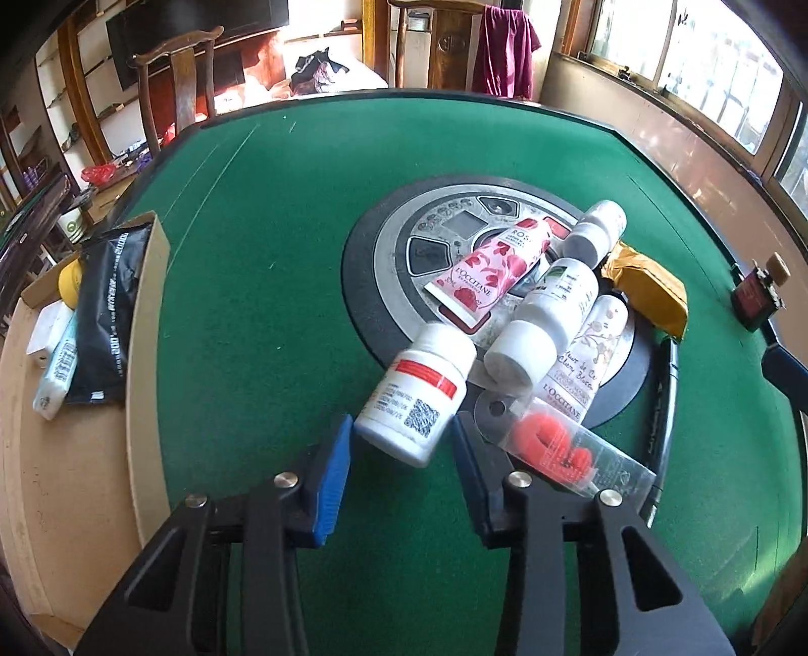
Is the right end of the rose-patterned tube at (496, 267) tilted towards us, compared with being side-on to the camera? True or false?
false
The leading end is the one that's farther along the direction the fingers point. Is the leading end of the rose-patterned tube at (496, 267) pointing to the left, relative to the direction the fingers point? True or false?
false
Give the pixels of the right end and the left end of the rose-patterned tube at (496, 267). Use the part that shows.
(547, 223) and (445, 311)
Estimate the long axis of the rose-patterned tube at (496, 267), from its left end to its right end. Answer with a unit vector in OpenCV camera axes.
x=0.75, y=-0.63, z=0.21
